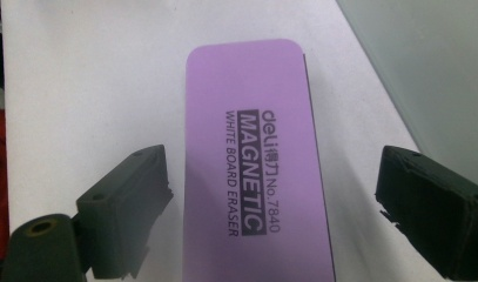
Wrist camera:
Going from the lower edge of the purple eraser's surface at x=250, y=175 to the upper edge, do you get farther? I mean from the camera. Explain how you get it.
Normal (right, down, forward): (-0.10, -0.29, -0.95)
Result: Yep
